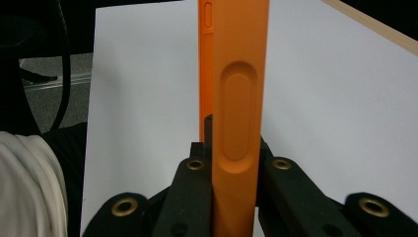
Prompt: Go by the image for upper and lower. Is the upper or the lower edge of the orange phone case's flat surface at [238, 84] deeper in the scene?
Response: Lower

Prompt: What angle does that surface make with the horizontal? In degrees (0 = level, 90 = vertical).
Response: 60 degrees

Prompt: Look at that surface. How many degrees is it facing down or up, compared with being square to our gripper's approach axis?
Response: 0 degrees

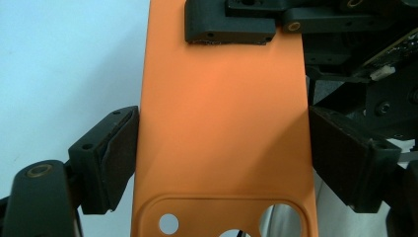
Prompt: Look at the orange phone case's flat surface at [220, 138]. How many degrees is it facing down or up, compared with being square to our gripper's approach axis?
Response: 24 degrees up

